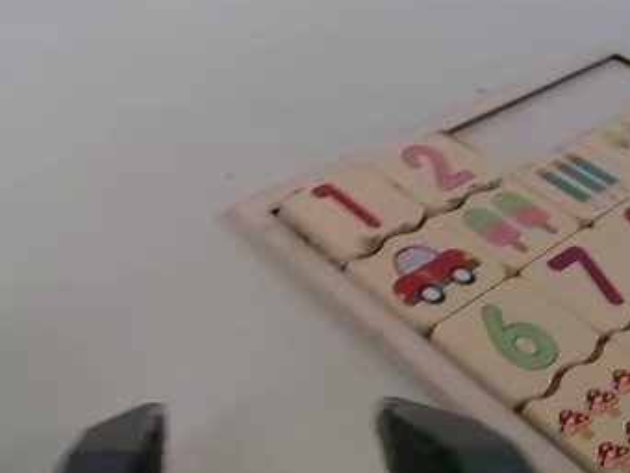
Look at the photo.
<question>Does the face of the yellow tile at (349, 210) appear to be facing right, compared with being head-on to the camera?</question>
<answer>Yes.</answer>
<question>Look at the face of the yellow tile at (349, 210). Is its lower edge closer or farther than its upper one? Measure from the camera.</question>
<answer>Closer.</answer>
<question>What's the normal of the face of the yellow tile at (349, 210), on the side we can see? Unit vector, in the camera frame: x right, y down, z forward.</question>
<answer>x=0.23, y=-0.75, z=-0.62</answer>
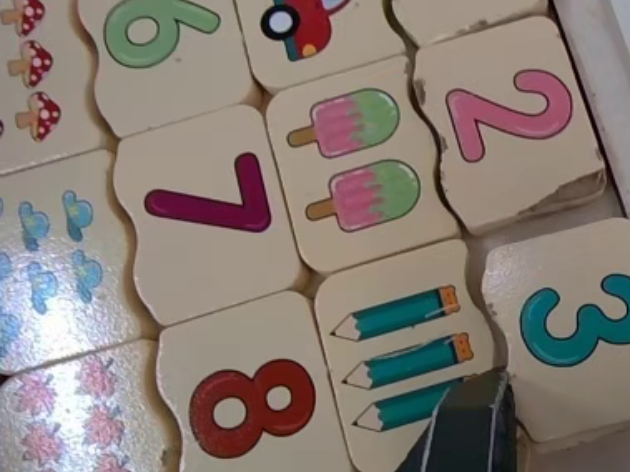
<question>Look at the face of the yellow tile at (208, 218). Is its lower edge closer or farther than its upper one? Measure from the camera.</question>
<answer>Closer.</answer>
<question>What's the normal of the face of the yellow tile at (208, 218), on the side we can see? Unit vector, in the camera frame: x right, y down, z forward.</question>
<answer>x=-0.33, y=-0.28, z=-0.90</answer>
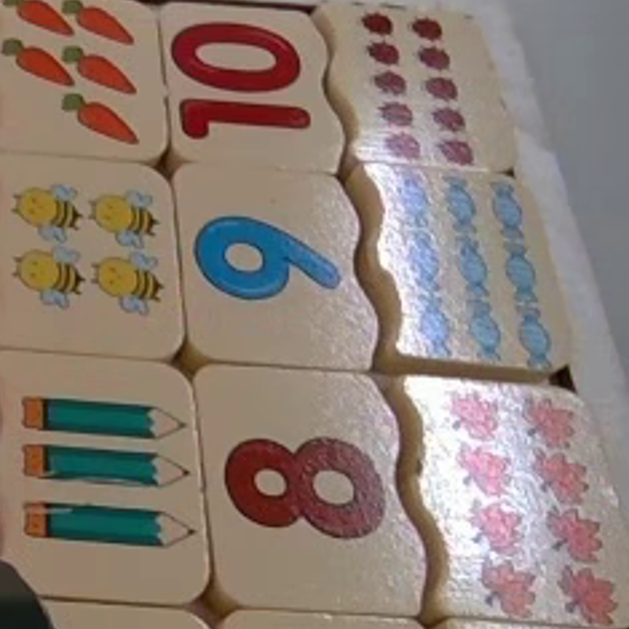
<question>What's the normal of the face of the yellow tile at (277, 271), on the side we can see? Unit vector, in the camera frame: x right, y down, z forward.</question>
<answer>x=0.42, y=-0.54, z=-0.73</answer>
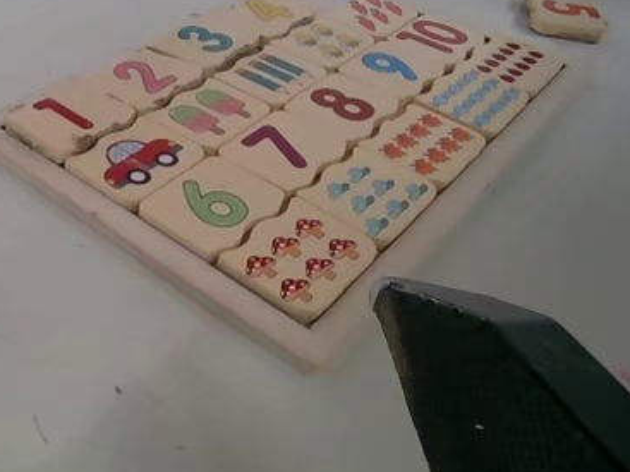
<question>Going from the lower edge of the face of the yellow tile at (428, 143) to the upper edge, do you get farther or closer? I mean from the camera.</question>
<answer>Farther.</answer>
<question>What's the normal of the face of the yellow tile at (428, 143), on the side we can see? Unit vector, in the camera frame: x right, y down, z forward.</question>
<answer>x=0.26, y=-0.72, z=-0.65</answer>
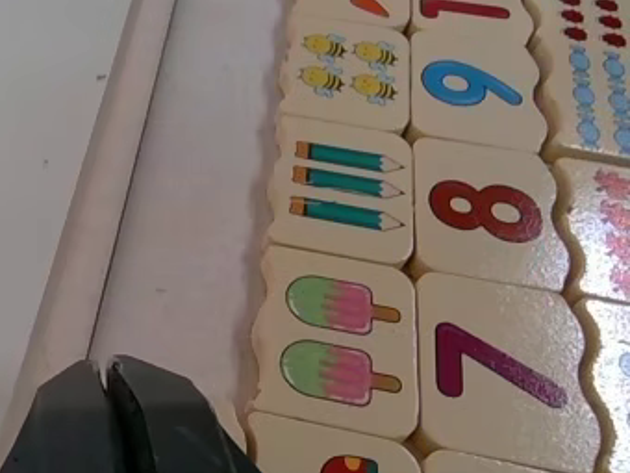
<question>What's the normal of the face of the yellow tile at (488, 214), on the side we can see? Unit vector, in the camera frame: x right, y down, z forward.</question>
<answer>x=0.28, y=-0.61, z=-0.74</answer>
